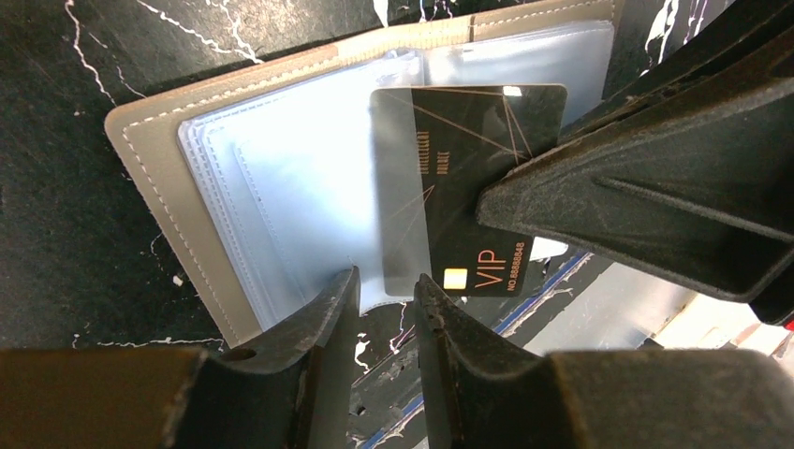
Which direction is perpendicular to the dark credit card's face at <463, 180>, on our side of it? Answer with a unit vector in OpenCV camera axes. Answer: (-0.06, 0.59, -0.81)
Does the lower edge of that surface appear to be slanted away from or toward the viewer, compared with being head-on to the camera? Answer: Away from the viewer
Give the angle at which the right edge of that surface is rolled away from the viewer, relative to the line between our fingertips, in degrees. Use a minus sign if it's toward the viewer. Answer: -4
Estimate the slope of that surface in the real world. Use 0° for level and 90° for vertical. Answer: 39°
